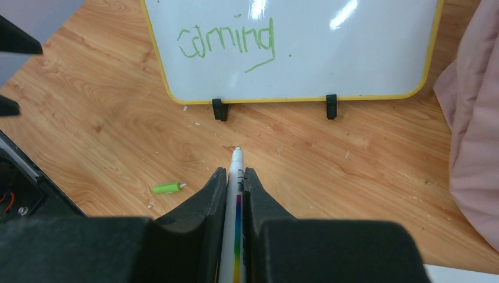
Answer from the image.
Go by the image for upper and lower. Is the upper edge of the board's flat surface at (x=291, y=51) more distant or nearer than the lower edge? nearer
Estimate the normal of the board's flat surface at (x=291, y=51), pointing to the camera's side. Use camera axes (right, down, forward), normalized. x=-0.24, y=0.50, z=-0.83
